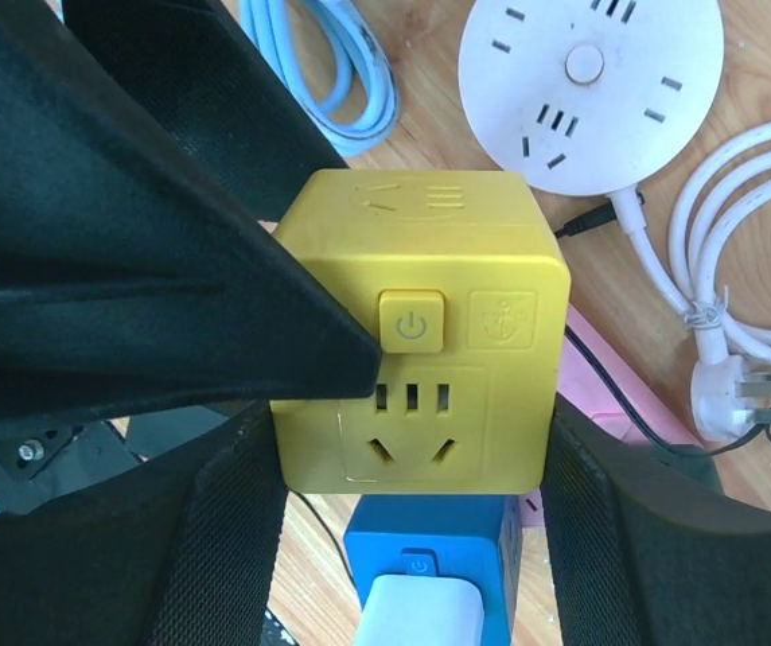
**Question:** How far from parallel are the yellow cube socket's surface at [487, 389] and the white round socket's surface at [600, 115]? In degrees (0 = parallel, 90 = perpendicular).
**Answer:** 20 deg

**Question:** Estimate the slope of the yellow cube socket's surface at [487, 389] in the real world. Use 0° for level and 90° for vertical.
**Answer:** 20 deg

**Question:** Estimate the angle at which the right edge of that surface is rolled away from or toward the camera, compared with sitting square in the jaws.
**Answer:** 0 deg

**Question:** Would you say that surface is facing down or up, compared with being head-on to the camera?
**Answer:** down

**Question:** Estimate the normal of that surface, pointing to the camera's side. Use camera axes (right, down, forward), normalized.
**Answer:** [-0.08, 0.47, -0.88]

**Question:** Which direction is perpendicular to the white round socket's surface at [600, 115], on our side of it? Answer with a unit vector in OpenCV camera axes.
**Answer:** [-0.32, 0.23, -0.92]

